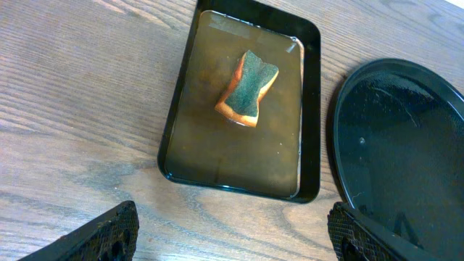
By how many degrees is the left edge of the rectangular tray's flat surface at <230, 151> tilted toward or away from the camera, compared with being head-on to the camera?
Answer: Toward by 16 deg
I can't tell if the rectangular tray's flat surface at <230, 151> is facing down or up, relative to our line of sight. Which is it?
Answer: Up
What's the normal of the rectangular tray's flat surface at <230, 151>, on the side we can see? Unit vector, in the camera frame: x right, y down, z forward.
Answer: x=0.27, y=-0.29, z=-0.92
